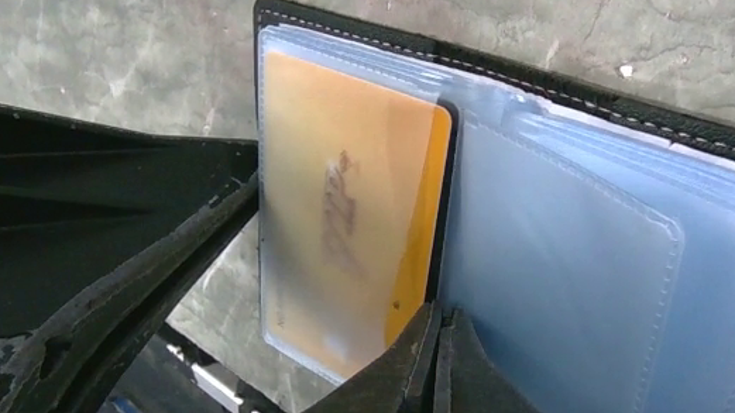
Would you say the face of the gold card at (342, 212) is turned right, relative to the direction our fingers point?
no

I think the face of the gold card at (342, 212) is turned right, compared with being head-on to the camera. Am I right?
no

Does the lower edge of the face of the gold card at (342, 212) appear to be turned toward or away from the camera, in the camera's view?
away from the camera

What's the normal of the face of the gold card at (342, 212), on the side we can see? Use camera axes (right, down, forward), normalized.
[-0.63, 0.28, -0.72]

